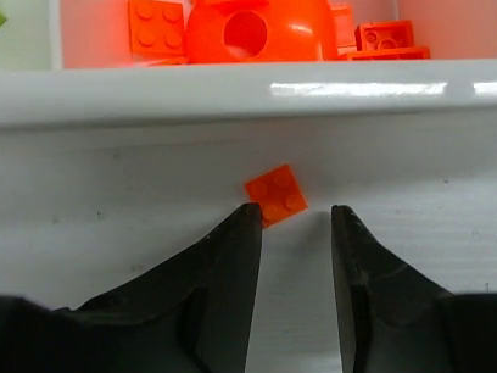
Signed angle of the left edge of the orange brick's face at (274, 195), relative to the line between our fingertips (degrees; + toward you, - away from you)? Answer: 7
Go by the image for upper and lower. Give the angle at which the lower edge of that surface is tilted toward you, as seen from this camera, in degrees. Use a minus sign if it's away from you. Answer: 2
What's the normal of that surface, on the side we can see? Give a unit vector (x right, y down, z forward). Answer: x=-0.04, y=-0.05, z=-1.00
